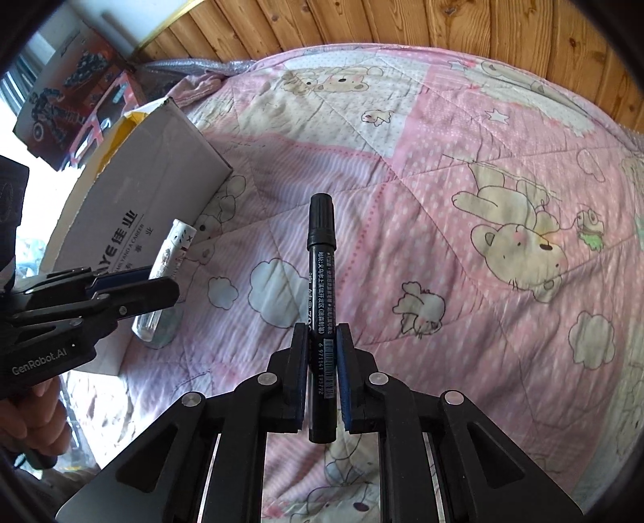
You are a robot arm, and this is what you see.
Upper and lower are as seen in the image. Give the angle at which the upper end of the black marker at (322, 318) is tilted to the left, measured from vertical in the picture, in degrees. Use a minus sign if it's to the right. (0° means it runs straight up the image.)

0

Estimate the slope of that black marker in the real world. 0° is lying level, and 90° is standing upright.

0 deg.

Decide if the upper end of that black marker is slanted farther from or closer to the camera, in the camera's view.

Farther.

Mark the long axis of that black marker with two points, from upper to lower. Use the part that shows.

(321, 193) and (323, 443)

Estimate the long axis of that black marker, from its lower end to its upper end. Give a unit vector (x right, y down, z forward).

x=-0.01, y=-0.93, z=0.38

